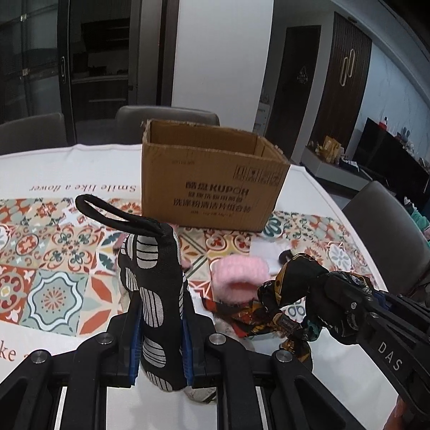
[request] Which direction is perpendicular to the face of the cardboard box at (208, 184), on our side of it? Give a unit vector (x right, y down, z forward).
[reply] (0.14, 0.64, -0.75)
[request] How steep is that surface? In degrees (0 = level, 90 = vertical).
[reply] 90 degrees.
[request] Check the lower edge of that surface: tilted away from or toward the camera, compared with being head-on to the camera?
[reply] Away.
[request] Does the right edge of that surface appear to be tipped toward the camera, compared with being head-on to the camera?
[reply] No.
